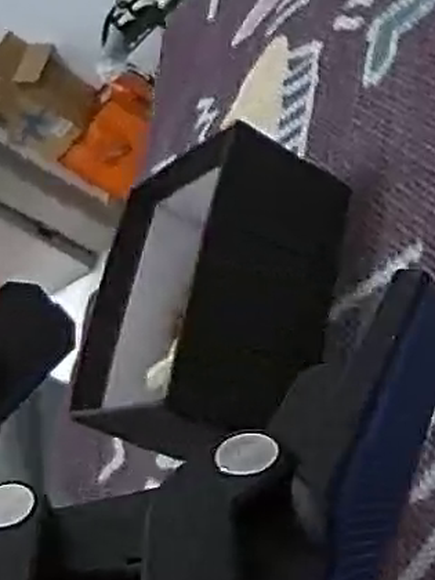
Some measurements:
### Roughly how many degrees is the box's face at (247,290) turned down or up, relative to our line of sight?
Up by 12°.

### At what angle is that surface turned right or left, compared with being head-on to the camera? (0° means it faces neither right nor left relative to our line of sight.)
Right by 33°.

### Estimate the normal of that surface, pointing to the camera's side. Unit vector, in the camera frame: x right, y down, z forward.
x=0.50, y=-0.18, z=-0.85

